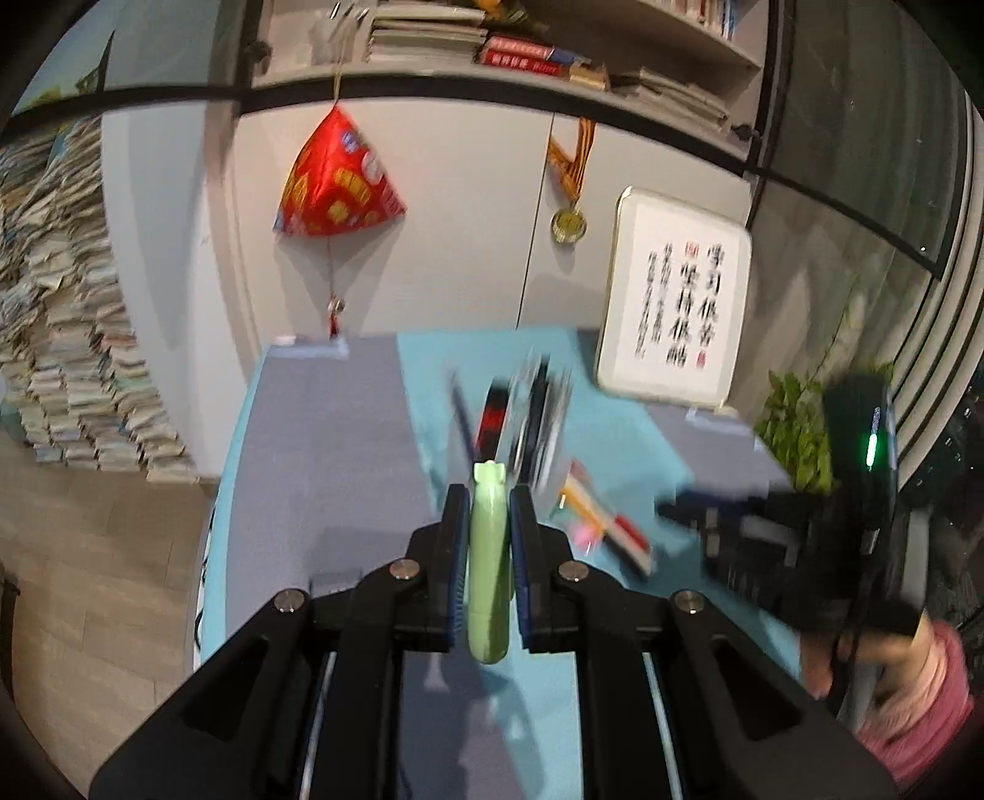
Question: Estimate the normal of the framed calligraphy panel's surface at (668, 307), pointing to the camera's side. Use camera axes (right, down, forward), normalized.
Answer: x=0.00, y=0.25, z=-0.97

